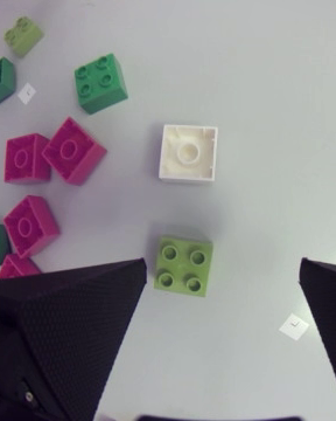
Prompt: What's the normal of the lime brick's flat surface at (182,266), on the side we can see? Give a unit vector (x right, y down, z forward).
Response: x=-0.16, y=-0.04, z=-0.99

